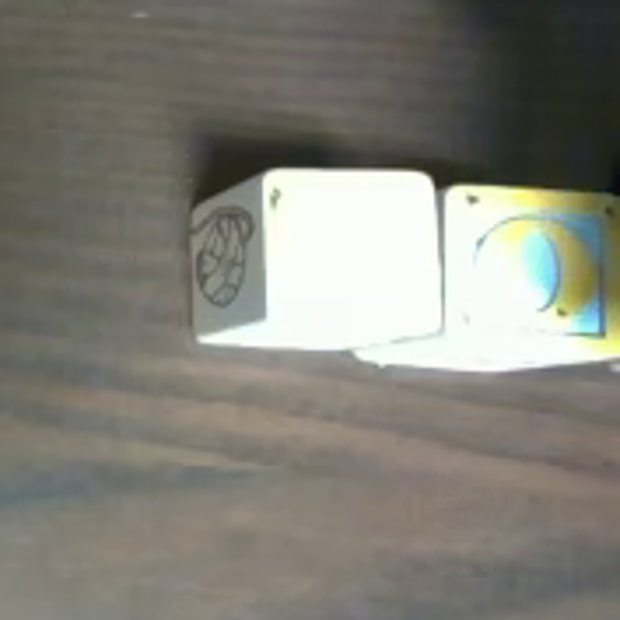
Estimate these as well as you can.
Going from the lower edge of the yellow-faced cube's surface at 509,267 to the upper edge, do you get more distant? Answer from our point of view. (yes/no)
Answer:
Yes.
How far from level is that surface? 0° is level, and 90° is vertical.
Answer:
1 deg.
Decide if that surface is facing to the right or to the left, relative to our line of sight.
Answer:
Right.
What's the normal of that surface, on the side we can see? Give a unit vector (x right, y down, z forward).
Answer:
[0.48, -0.14, -0.87]
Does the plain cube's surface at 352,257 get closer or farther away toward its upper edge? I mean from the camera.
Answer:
Farther away.
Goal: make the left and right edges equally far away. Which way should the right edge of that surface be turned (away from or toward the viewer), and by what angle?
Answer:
Turn it toward the viewer by 30 deg.
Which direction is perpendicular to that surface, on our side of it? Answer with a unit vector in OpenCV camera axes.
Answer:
[0.47, -0.12, -0.87]
